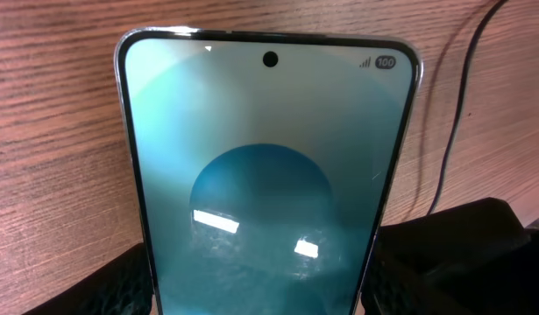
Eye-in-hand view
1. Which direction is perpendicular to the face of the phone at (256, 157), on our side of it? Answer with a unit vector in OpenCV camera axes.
(0.03, 0.40, -0.92)
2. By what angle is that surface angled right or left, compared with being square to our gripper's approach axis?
0 degrees.
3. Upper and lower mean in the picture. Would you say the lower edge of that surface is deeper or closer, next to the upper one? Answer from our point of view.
Deeper.
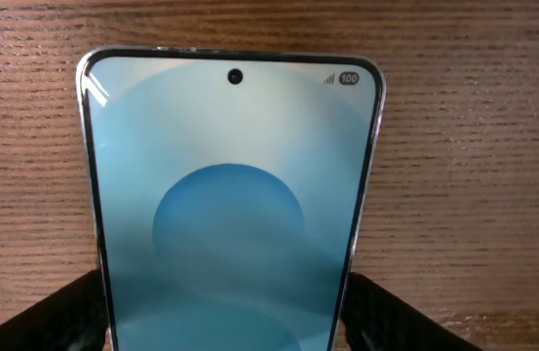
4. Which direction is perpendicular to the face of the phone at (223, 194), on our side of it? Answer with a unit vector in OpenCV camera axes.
(0.17, 0.30, -0.94)
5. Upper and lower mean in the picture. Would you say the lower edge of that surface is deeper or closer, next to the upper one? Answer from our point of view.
Deeper.
